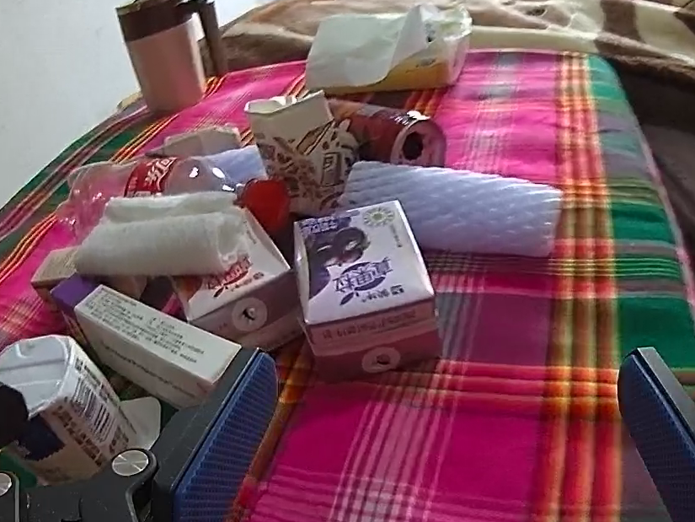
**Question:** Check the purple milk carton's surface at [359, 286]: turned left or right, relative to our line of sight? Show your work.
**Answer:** Normal (right, down, forward): x=-0.19, y=-0.77, z=-0.61
Result: left

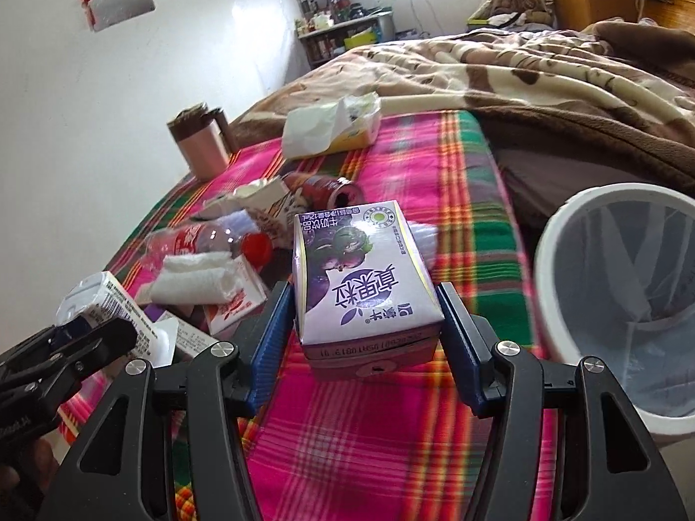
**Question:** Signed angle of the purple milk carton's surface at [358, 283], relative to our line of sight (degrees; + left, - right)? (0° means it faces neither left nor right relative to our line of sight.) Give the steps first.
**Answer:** Normal (right, down, forward): x=-0.11, y=-0.61, z=-0.78
Result: 6

